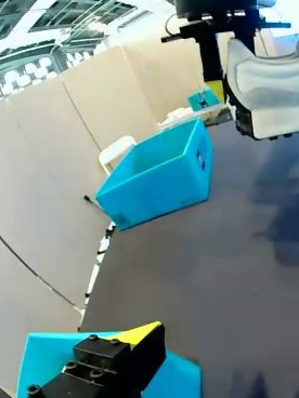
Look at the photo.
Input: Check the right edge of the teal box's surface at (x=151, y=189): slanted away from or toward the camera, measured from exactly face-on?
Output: Toward
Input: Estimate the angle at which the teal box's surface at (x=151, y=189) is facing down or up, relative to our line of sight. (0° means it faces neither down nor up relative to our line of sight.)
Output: 35 deg down
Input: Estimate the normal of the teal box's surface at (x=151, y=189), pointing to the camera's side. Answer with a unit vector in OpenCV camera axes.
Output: (-0.21, 0.59, -0.78)
